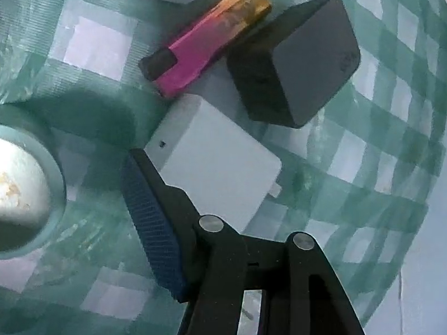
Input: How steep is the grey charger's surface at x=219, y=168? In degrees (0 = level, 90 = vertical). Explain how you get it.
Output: Normal (right, down, forward): [0.51, 0.25, -0.83]
Up: [0.51, 0.24, -0.82]
Result: 0°
